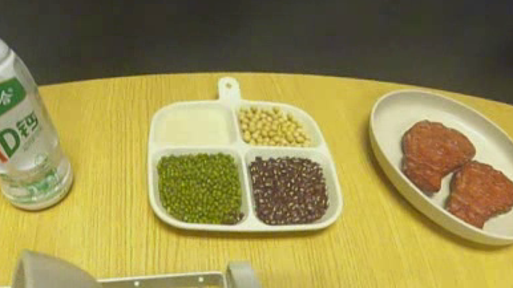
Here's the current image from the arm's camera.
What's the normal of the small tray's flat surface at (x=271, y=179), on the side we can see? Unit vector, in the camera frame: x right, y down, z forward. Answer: (0.14, -0.70, -0.70)
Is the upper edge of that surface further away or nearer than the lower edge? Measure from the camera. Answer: further away
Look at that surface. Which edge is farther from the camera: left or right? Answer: the right edge
